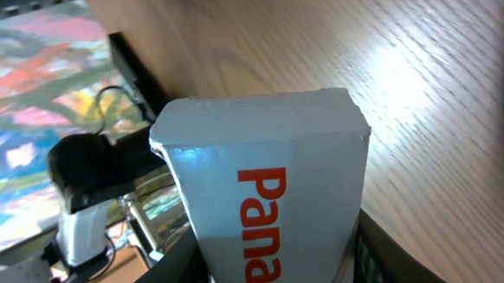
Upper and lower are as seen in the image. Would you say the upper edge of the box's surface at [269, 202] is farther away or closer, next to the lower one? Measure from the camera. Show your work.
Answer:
Normal (right, down, forward): (-0.02, 0.43, -0.90)
Result: Closer.
